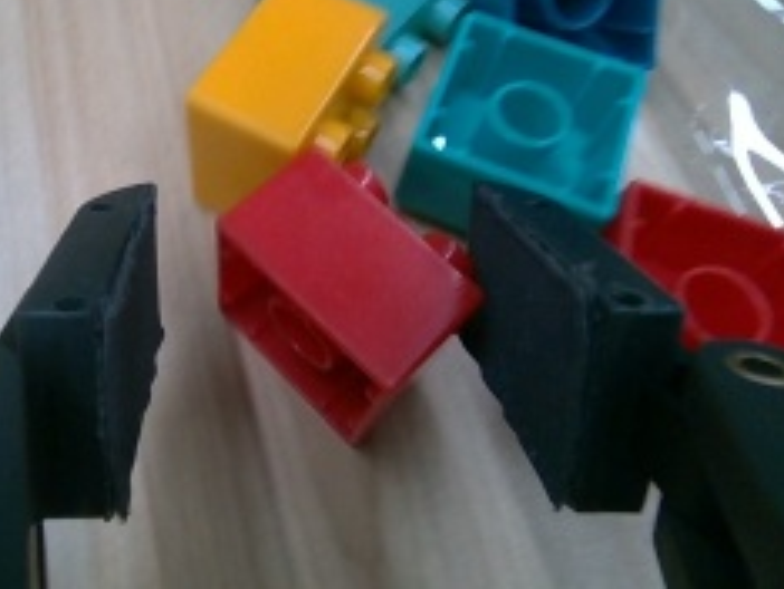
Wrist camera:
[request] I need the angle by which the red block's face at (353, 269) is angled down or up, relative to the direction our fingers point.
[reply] 45° up
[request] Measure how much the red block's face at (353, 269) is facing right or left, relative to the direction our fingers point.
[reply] 5° right
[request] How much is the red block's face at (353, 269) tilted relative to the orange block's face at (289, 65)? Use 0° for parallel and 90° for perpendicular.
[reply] 4°
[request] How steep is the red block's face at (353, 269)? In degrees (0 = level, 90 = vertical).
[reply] 4°
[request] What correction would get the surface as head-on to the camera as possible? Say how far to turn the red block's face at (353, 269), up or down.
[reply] Turn it 21° down
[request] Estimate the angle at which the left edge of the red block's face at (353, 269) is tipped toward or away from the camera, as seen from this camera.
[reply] 12° toward
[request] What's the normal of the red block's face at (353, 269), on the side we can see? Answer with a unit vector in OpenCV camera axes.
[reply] (0.24, -0.32, -0.91)
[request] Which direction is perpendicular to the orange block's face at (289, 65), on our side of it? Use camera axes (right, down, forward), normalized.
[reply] (0.18, -0.36, -0.92)
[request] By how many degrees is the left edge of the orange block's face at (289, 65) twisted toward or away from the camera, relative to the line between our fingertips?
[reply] 0°
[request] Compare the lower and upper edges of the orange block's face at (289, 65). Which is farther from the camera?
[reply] Upper
